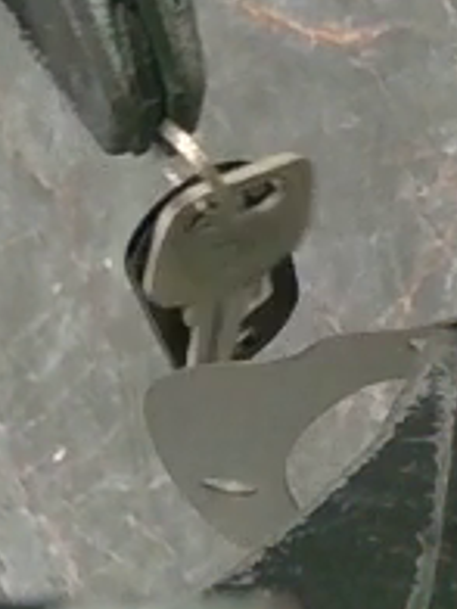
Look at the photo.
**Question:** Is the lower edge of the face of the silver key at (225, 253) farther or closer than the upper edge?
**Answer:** Farther.

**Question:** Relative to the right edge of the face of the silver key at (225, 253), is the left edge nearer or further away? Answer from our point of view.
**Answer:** Nearer.

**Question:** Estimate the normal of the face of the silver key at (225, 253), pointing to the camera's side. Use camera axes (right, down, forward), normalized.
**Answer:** [0.49, 0.64, -0.60]

